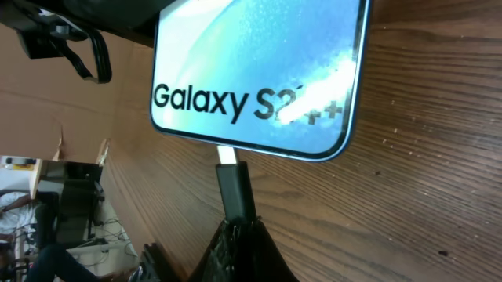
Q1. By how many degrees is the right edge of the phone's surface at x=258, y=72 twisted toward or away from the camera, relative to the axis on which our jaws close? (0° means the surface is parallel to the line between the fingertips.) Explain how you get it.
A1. Normal (right, down, forward): x=-0.48, y=0.02, z=-0.88
Line between the fingertips: x=1.00, y=0.01, z=0.00
Result: 29° toward the camera

